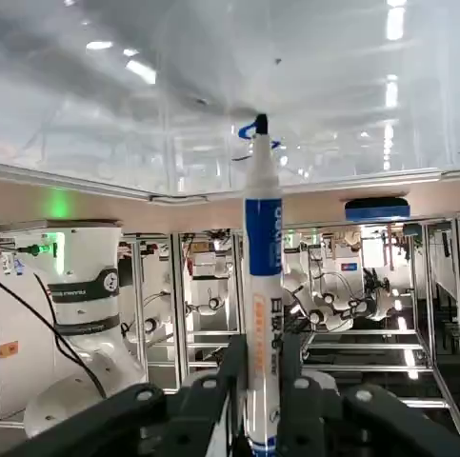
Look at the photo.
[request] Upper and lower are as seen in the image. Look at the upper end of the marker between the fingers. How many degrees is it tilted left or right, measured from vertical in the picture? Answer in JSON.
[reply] {"direction": "none", "degrees": 0}
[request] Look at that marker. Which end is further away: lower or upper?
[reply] The lower end.
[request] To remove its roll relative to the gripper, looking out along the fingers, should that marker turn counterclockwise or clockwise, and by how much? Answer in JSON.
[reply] {"turn": "none", "degrees": 0}
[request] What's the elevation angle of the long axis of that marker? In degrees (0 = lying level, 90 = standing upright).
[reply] 82 degrees.
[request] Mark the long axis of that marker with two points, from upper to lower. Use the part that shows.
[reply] (261,114) and (263,456)
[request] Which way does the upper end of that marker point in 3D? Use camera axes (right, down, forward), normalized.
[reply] (-0.02, -1.00, -0.09)
